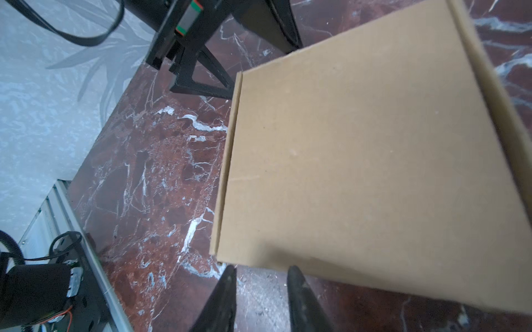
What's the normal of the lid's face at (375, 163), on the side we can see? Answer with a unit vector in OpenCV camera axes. x=-0.45, y=-0.32, z=-0.83
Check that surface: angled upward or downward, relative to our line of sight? Up.
